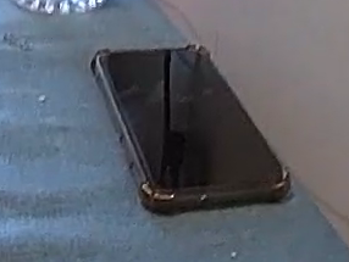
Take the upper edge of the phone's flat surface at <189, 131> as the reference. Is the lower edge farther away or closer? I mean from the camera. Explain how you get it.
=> Normal (right, down, forward): (0.09, -0.84, -0.53)
Result: closer
